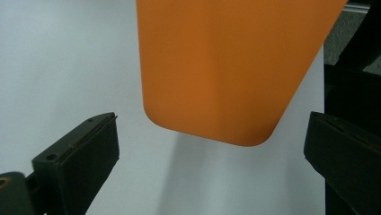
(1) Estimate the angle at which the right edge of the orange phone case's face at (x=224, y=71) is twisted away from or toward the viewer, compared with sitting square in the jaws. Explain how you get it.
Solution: Normal (right, down, forward): (-0.23, 0.61, -0.76)
Line between the fingertips: (1.00, 0.00, 0.00)
Result: toward by 13°
